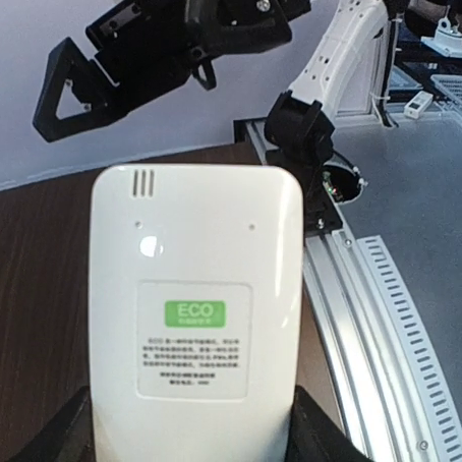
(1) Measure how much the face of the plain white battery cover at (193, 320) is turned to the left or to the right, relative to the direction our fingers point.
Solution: 2° left
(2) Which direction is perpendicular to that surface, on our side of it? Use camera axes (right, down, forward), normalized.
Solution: (0.10, -0.04, -0.99)
